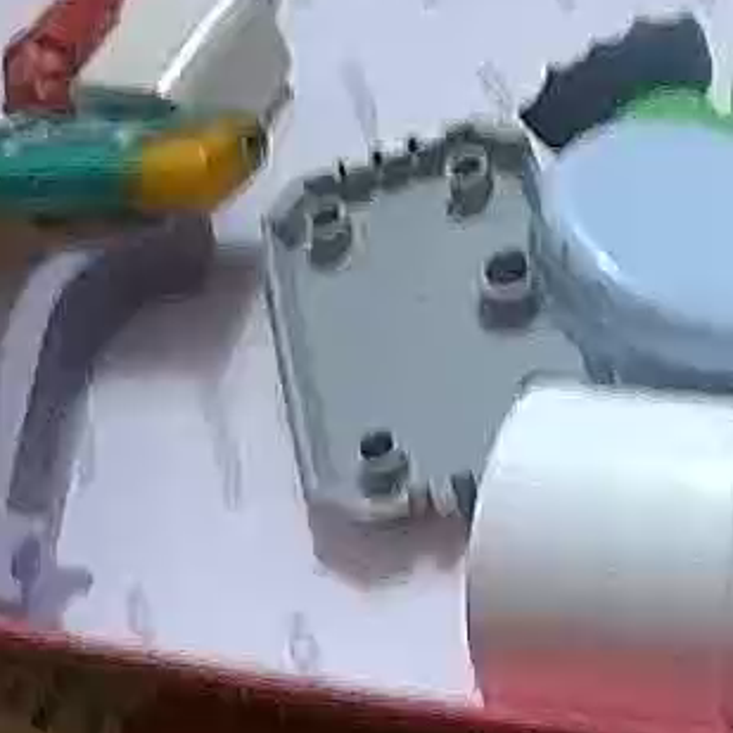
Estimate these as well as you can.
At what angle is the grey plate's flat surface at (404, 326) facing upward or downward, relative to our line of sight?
38° up
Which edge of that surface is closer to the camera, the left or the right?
right
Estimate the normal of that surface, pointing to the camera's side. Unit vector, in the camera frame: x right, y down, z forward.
[-0.30, -0.58, -0.76]
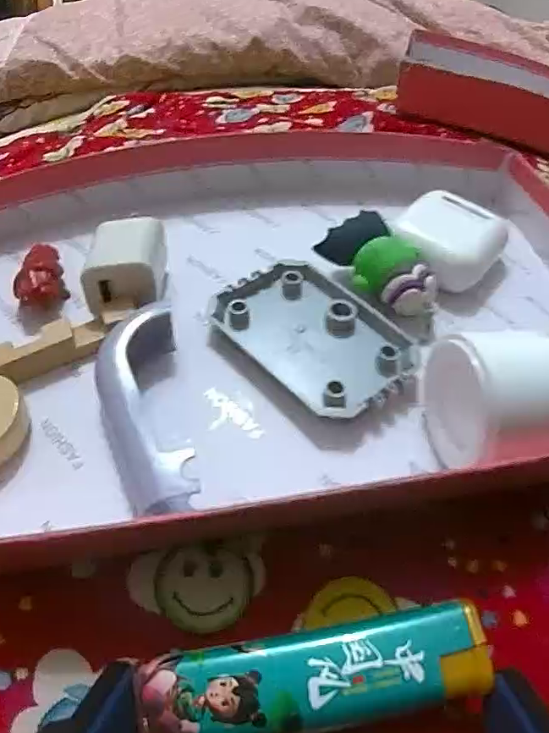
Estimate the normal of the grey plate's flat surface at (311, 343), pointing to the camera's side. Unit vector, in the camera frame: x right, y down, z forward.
[-0.02, -0.64, -0.77]
